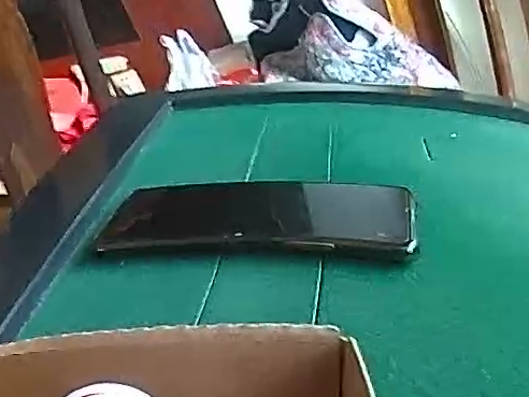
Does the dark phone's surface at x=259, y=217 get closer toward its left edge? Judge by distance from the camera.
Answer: no
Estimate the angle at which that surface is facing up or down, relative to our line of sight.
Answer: up by 64°
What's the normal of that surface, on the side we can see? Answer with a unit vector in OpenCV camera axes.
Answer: (-0.17, -0.89, -0.41)
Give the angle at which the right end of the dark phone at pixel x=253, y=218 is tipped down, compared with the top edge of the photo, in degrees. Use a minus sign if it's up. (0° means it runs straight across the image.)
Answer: -1
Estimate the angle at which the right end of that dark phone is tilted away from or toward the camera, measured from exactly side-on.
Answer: toward by 13°
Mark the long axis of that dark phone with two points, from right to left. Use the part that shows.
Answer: x=418, y=226 and x=88, y=229
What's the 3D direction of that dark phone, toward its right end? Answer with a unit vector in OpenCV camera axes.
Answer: (0.98, -0.09, -0.20)
